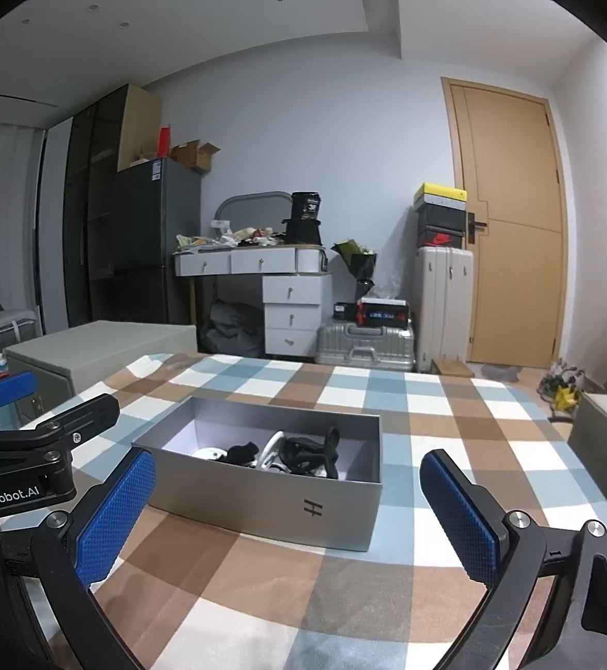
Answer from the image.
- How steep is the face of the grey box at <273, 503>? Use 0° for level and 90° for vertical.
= 89°
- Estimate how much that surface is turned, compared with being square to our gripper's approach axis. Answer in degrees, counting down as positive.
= 1
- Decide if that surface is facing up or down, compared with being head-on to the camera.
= down
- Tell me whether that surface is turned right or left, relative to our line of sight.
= left
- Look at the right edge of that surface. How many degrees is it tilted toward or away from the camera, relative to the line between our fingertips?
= toward the camera by 14°
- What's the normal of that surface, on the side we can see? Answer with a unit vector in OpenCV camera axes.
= x=-0.19, y=0.20, z=-0.96
